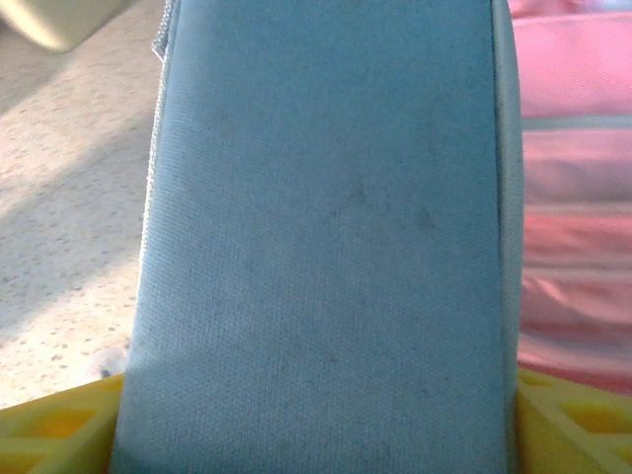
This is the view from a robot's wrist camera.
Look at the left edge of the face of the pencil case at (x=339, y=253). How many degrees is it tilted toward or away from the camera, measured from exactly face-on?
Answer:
toward the camera by 6°
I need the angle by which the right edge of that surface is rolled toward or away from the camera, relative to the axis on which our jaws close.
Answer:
away from the camera by 4°
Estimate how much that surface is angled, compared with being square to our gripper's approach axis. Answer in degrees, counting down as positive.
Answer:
-38
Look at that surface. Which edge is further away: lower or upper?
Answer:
the upper edge
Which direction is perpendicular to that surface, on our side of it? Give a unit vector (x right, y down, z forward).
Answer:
x=0.05, y=-0.21, z=-0.98
